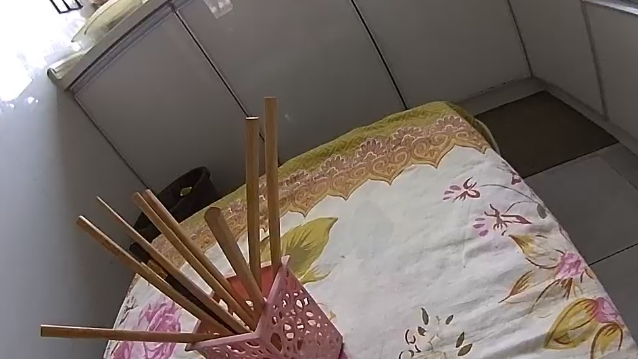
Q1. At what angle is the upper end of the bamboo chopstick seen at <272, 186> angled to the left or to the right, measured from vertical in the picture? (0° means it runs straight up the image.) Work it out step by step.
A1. Ends: upper <269, 96>; lower <277, 276>
Result: 2° left

